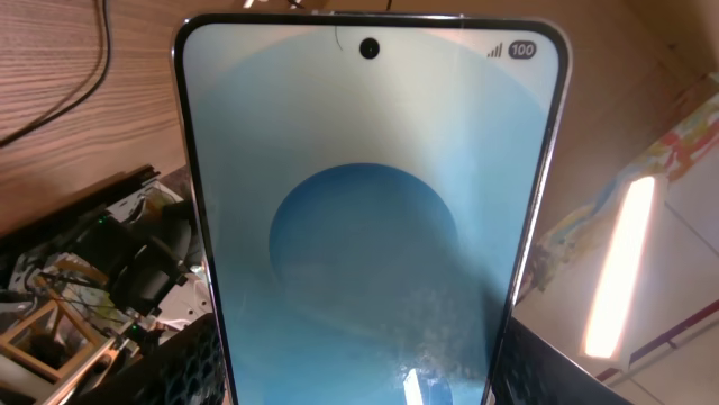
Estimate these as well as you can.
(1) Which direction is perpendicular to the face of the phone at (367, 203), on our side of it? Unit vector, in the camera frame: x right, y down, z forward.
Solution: (0.00, 0.38, -0.93)
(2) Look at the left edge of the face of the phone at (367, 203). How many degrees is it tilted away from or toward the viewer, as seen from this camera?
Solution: toward the viewer by 1 deg
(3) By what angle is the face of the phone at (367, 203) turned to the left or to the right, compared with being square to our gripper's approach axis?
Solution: 0 deg
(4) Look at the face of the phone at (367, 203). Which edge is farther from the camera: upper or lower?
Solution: the lower edge
